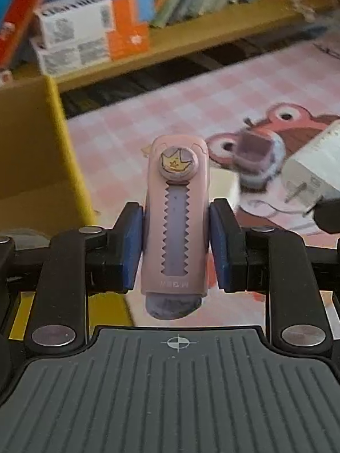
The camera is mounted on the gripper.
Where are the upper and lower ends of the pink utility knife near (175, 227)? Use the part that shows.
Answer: (176, 135) and (175, 319)
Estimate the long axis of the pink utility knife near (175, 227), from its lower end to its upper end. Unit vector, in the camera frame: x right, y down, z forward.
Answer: (0.01, -0.98, 0.22)
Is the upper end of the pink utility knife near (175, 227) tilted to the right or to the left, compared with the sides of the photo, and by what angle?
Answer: 0 degrees
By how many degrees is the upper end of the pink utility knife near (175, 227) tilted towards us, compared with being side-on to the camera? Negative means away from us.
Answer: -13
